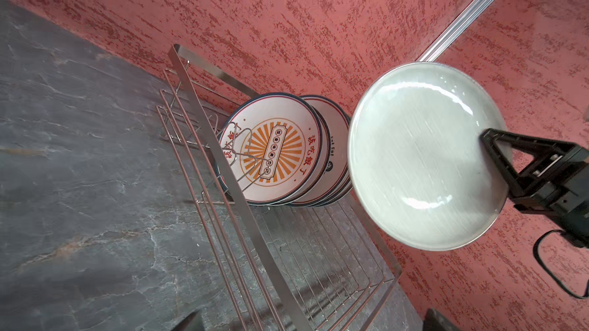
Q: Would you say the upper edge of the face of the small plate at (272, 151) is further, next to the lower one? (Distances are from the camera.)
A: yes
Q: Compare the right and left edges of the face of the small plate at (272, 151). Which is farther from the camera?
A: left
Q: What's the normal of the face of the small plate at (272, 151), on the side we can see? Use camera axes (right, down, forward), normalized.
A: x=-0.28, y=-0.38, z=-0.88
